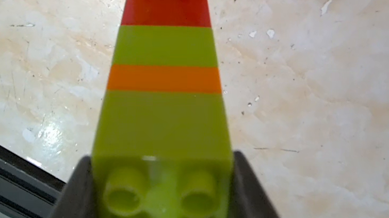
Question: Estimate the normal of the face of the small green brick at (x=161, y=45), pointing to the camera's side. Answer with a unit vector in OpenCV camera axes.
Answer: x=0.05, y=-0.68, z=-0.73

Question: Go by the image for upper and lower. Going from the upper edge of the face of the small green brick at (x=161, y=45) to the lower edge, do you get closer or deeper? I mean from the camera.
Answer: Closer.

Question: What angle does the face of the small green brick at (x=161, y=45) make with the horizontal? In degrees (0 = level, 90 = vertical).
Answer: 88°.

